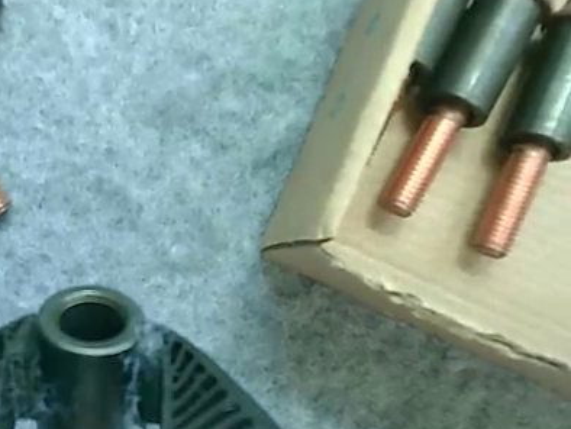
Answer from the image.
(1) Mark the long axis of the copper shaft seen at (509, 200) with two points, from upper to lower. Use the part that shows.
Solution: (534, 144) and (485, 255)
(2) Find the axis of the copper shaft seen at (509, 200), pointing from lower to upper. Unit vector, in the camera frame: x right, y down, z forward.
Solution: x=0.39, y=-0.91, z=0.11
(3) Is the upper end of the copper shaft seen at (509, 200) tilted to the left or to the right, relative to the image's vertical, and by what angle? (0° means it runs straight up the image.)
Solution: 24 degrees right
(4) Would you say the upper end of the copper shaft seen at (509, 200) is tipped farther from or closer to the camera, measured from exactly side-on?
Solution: farther
